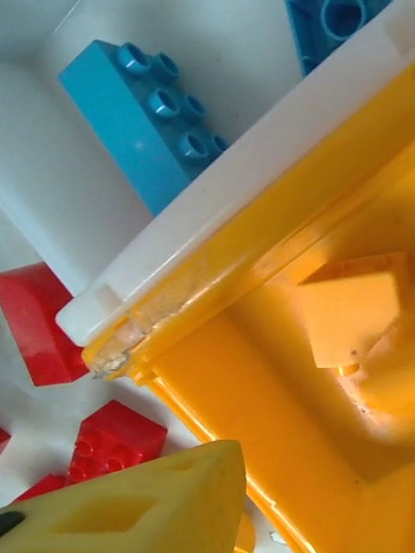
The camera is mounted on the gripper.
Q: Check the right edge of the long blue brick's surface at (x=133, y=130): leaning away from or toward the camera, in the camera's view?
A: toward
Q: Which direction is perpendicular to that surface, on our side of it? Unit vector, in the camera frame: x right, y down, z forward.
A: [-0.54, 0.28, -0.80]
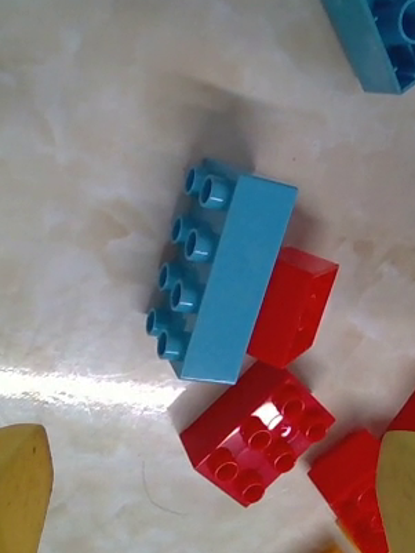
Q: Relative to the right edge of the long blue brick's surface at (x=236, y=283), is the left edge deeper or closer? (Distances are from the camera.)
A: closer
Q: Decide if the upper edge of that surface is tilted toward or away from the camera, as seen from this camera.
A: toward
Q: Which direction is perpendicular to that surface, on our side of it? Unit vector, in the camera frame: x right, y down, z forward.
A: [0.29, 0.33, -0.90]
